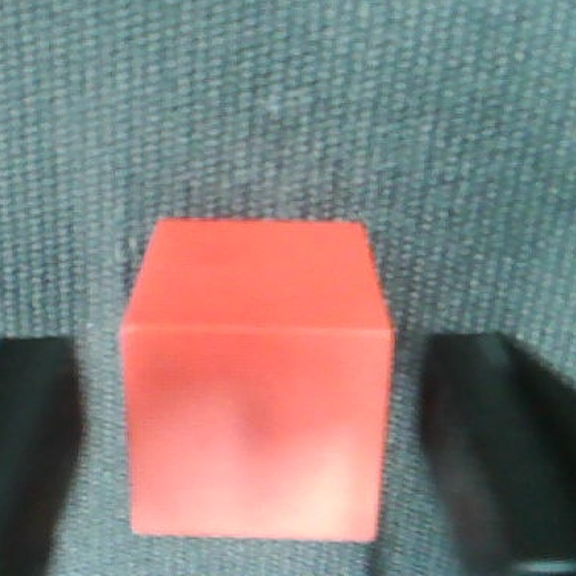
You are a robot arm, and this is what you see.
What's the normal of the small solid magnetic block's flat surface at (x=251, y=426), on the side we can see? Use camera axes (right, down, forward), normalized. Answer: x=-0.02, y=0.47, z=-0.88
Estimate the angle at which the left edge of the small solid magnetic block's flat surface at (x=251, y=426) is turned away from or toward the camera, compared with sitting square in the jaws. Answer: Away by 5 deg
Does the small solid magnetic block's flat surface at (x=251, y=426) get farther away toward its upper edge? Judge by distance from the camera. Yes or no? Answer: No
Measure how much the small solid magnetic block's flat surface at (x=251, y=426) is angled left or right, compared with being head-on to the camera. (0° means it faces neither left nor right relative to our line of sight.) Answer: Left by 4 deg
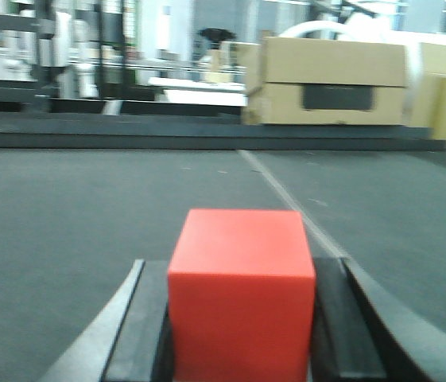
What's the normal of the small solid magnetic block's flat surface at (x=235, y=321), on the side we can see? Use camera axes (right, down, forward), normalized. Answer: x=0.01, y=0.42, z=-0.91
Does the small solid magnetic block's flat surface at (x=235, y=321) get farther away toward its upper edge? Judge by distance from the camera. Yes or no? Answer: No
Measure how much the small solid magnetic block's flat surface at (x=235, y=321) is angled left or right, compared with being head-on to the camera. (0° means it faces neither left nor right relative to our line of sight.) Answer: Right by 3 deg
